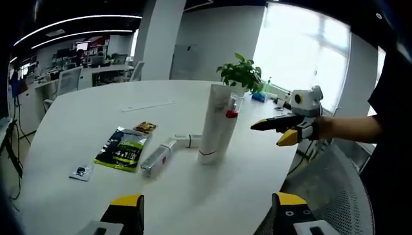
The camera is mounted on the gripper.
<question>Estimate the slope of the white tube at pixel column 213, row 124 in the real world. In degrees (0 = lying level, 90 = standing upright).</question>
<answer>88°</answer>
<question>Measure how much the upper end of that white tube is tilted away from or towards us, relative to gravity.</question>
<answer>1° away from us</answer>
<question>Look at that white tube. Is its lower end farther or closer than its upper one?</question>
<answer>farther</answer>
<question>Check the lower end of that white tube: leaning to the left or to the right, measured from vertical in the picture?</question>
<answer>to the left</answer>
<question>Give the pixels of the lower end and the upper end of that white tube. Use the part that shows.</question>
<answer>column 205, row 164 and column 221, row 85</answer>
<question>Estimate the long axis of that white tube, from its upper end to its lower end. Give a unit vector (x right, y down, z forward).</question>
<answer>x=-0.16, y=0.91, z=0.37</answer>
